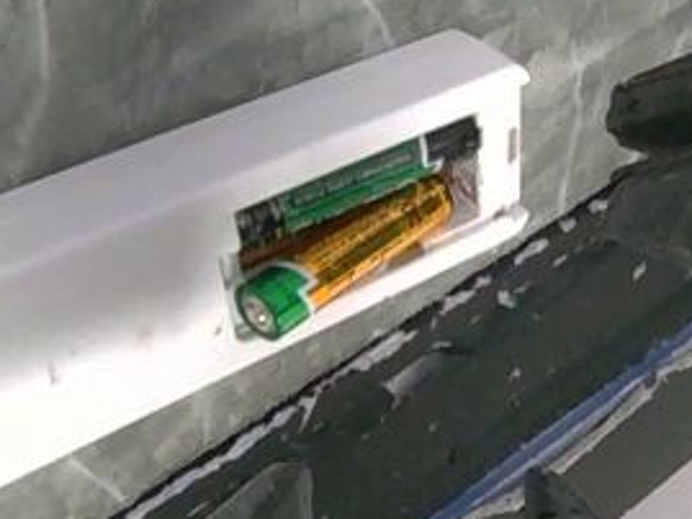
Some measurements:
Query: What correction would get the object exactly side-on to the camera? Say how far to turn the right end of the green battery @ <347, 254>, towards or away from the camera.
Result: Turn it 34 degrees towards the camera.
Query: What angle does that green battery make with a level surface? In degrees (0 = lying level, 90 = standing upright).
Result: 12 degrees.
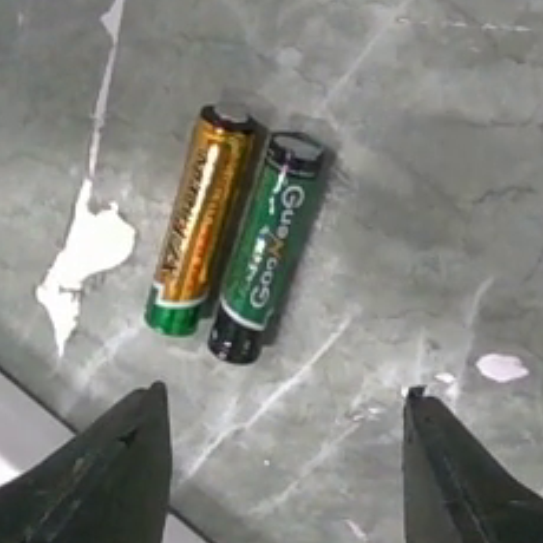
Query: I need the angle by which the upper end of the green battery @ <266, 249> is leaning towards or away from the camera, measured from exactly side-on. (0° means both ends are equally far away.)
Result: 22 degrees towards the camera.
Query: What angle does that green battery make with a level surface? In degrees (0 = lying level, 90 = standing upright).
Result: 2 degrees.
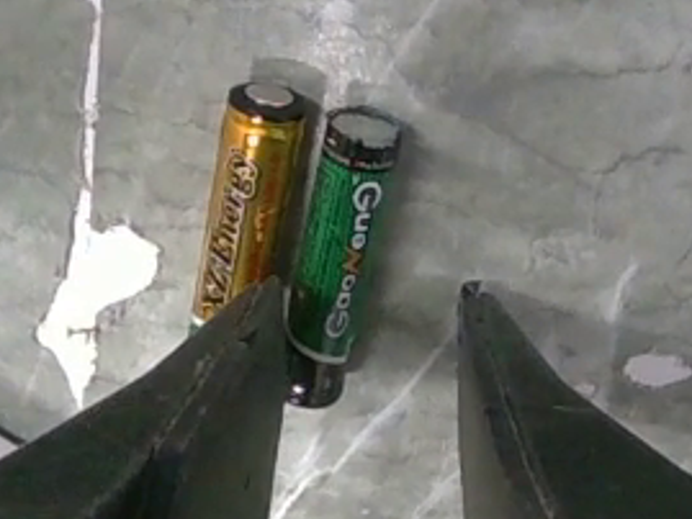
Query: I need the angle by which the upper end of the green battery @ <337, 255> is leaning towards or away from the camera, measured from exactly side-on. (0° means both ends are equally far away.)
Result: 31 degrees towards the camera.
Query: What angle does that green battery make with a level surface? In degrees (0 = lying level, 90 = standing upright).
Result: 1 degree.
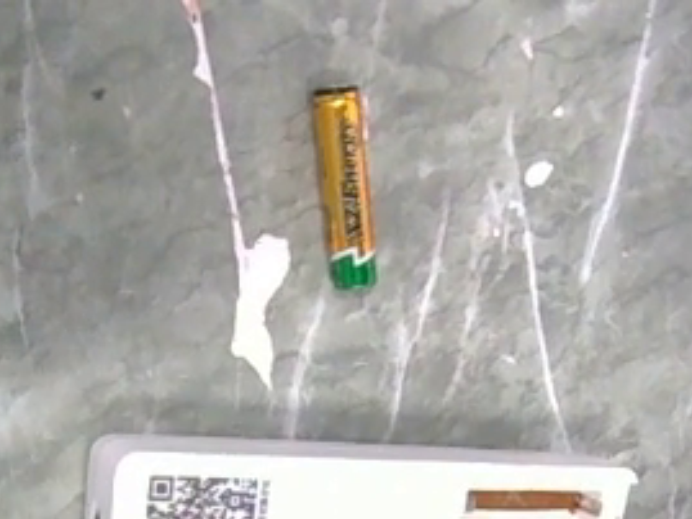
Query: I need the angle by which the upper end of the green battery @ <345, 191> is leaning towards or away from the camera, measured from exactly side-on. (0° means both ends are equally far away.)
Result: 4 degrees towards the camera.
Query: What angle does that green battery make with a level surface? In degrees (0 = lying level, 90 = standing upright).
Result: 0 degrees.
